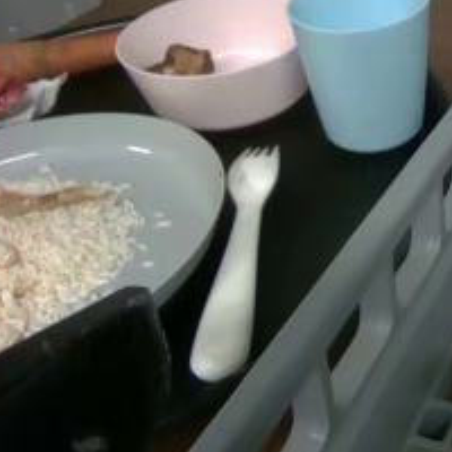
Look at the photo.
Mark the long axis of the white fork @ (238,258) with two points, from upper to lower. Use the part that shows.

(257,145) and (217,381)

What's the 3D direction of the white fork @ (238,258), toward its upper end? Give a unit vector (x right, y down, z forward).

x=0.11, y=-0.67, z=0.73

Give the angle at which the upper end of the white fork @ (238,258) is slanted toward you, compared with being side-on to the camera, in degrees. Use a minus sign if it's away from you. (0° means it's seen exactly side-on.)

-46

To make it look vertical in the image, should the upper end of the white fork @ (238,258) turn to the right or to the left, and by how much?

Turn it left by 10 deg

